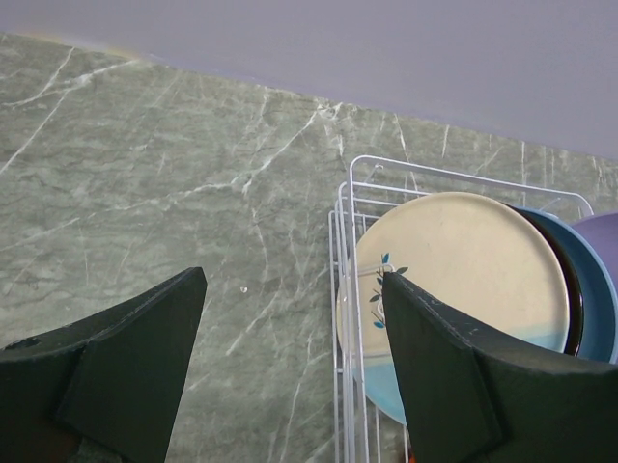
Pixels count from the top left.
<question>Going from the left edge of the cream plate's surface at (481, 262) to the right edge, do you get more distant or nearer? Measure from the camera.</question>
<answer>Nearer</answer>
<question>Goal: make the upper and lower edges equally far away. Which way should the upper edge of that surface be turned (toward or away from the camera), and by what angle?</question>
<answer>Turn it toward the camera by 12°</answer>
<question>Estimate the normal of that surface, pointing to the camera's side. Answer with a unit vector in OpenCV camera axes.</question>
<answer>[-0.68, -0.27, -0.69]</answer>
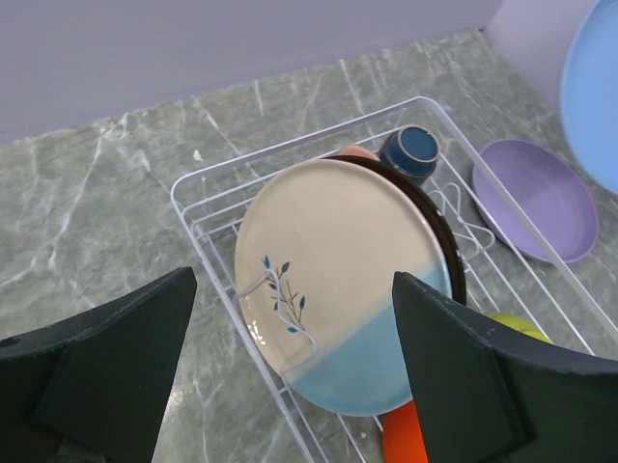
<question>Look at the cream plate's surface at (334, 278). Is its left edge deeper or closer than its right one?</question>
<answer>Deeper</answer>
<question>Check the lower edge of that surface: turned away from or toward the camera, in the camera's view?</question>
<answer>Away from the camera</answer>
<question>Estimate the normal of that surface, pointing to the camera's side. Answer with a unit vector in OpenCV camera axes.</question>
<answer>[-0.61, 0.10, -0.78]</answer>
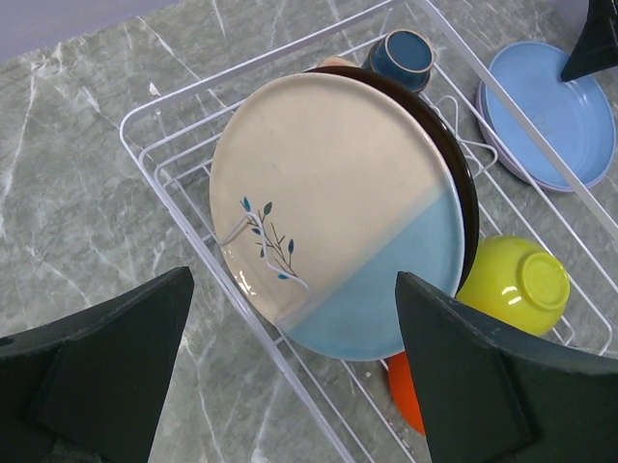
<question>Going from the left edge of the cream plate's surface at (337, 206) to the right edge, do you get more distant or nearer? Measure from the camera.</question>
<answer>Nearer</answer>
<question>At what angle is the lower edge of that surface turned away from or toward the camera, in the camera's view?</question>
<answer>Away from the camera by 16°</answer>
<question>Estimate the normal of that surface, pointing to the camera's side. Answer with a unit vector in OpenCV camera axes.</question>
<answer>[-0.56, 0.29, -0.77]</answer>
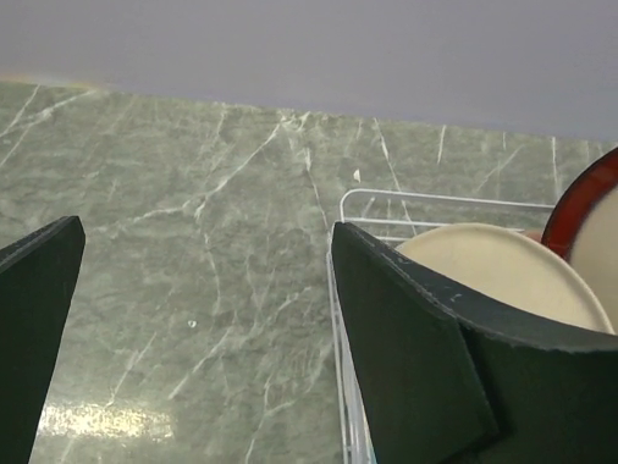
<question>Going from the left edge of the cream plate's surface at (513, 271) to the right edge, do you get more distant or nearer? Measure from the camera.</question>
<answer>Nearer</answer>
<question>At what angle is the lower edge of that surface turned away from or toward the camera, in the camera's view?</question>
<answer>Toward the camera by 13°</answer>
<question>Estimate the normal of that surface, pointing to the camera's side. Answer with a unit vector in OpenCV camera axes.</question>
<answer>[-0.72, -0.27, -0.64]</answer>
